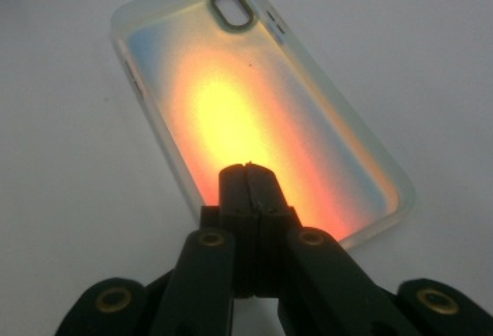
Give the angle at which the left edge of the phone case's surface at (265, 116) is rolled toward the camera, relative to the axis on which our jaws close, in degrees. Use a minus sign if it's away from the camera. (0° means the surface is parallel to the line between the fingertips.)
-2

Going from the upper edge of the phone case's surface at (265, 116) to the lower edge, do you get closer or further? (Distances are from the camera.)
Closer

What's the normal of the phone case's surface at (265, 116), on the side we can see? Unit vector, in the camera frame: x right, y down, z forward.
x=0.07, y=-0.39, z=-0.92

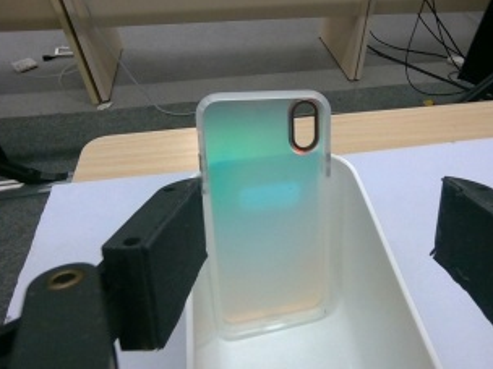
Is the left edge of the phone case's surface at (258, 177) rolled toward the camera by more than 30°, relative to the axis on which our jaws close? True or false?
False

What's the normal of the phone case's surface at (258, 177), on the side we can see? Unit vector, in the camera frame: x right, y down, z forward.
x=0.12, y=0.46, z=-0.88

